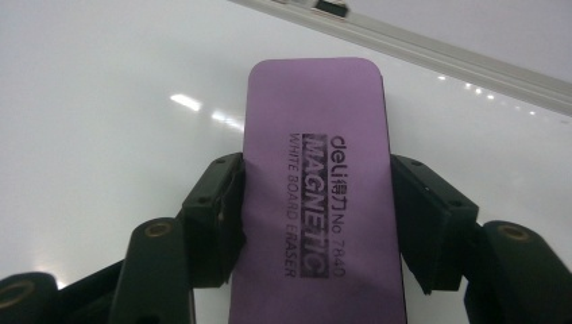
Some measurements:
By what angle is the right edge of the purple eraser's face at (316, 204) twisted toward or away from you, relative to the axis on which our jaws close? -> 5° toward me
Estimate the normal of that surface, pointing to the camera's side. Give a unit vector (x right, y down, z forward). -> [-0.08, -0.26, -0.96]
